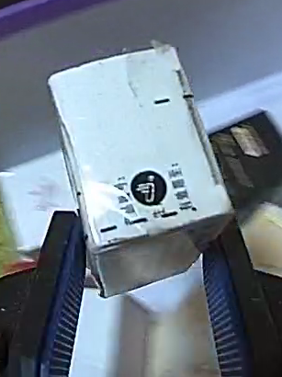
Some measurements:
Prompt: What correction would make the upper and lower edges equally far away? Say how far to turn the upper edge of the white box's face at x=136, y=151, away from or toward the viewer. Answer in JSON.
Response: {"turn": "toward", "degrees": 26}

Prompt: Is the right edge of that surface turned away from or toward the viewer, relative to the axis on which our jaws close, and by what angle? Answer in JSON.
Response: {"direction": "away", "degrees": 3}

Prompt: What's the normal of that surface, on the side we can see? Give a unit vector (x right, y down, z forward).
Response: x=0.05, y=-0.38, z=-0.92

